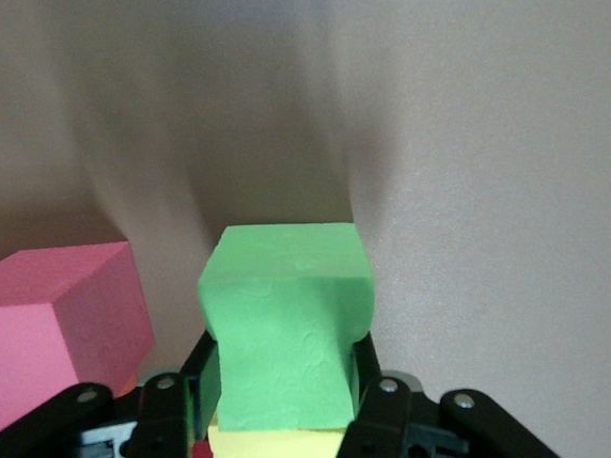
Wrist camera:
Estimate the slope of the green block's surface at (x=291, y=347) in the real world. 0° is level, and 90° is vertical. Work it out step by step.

Normal (right, down, forward): (0.02, 0.30, -0.95)
Up: (-0.08, 0.35, -0.93)
Result: 6 degrees.

